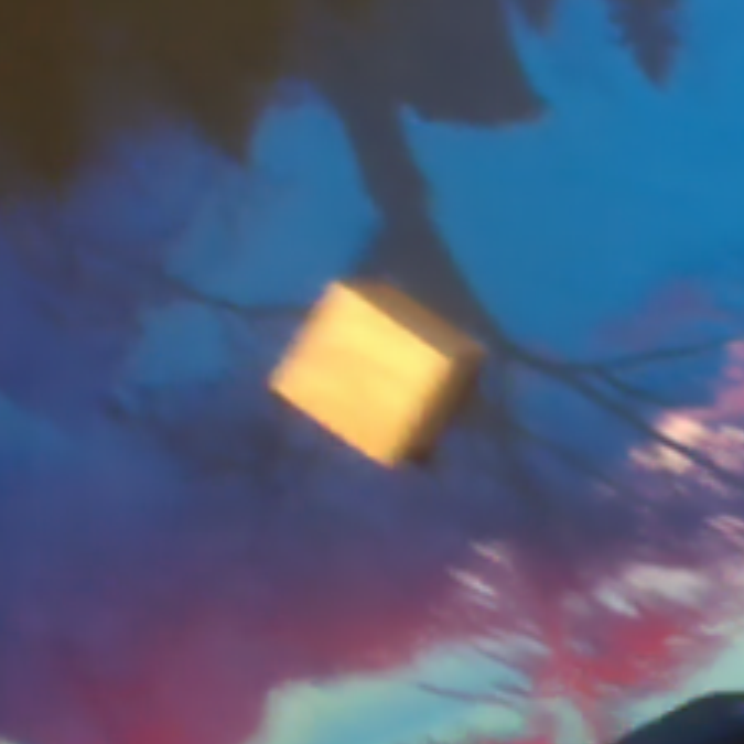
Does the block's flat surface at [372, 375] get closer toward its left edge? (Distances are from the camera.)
No.
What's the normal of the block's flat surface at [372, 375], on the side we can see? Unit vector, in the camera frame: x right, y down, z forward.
(-0.37, 0.10, -0.92)
